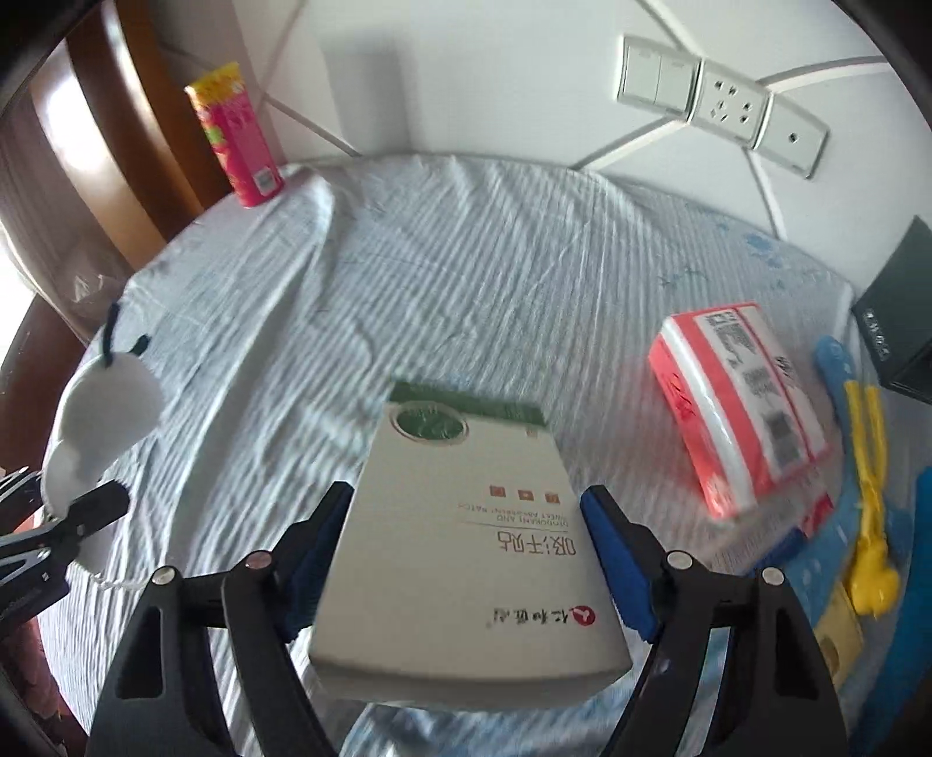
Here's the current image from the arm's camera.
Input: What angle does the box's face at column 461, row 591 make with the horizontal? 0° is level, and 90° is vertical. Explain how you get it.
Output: Normal (right, down, forward): [0.18, -0.92, -0.34]
Up: [-0.07, -0.49, -0.87]
Result: 43 degrees.
